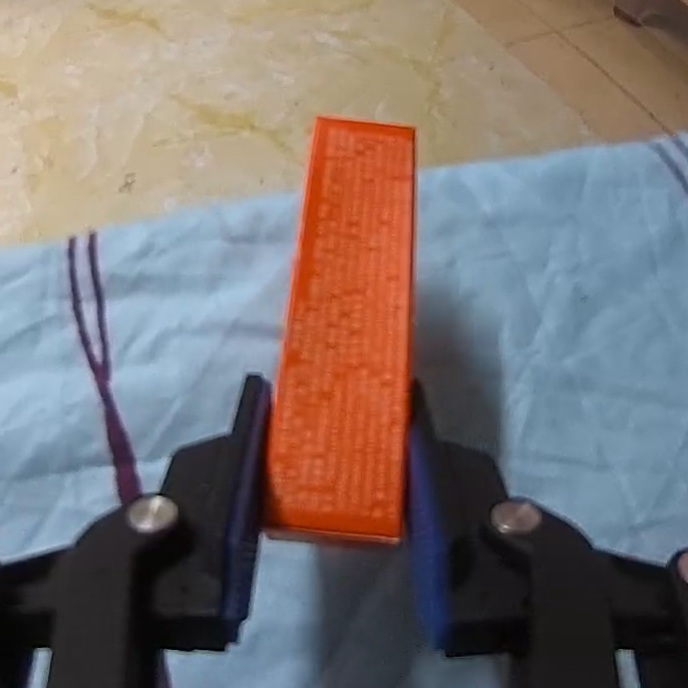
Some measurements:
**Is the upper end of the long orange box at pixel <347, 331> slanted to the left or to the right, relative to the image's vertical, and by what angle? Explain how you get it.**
Ends: upper <365, 119>; lower <327, 540>
Result: To the right by 5°.

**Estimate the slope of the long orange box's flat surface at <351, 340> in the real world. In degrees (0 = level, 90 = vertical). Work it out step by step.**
Normal (right, down, forward): (0.04, -0.39, -0.92)
Up: (0.02, -0.47, -0.88)
Result: 5°.

